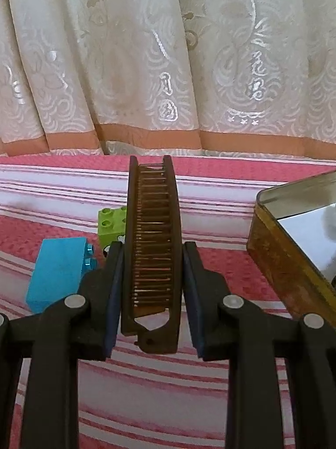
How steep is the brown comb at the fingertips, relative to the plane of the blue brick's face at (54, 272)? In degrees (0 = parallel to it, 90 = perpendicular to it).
22 degrees
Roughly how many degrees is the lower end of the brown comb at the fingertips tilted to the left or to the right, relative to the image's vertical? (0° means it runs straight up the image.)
Left by 2 degrees
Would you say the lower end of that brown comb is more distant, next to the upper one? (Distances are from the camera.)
No
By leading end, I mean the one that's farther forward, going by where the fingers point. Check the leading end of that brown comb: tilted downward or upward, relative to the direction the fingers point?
Up
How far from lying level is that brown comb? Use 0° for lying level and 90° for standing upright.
22 degrees
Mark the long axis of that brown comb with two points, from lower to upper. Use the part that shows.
(149, 354) and (154, 155)
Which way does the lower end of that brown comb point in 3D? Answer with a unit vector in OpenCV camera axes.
x=0.01, y=0.89, z=-0.46
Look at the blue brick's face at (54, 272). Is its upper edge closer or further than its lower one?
Further
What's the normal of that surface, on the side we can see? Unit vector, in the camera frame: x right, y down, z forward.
x=-0.03, y=-0.76, z=-0.65
